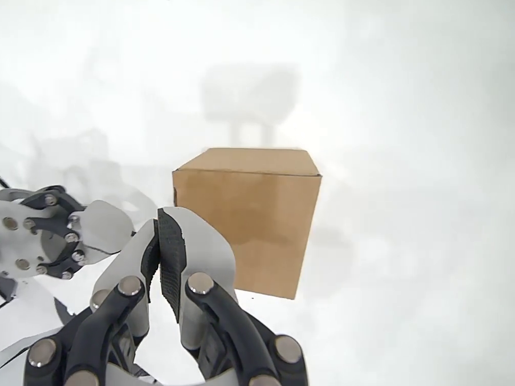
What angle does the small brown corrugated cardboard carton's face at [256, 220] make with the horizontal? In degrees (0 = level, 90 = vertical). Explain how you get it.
Normal (right, down, forward): [-0.08, 0.29, -0.95]
Up: [-0.10, 0.28, -0.96]
Result: 1 degree.
